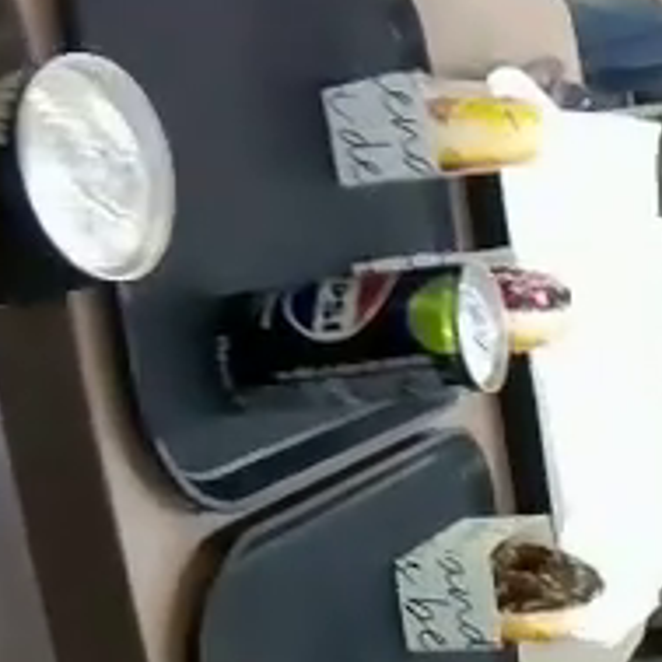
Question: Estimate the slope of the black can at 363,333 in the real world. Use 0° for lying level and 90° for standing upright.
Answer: 89 degrees

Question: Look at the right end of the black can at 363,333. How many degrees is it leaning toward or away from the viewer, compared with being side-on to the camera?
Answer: Toward by 27 degrees

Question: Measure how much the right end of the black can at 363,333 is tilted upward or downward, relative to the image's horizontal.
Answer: Up by 7 degrees

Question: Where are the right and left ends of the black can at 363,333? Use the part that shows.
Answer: 507,316 and 219,352

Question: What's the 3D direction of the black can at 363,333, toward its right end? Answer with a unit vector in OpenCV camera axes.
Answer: x=0.87, y=-0.11, z=-0.48

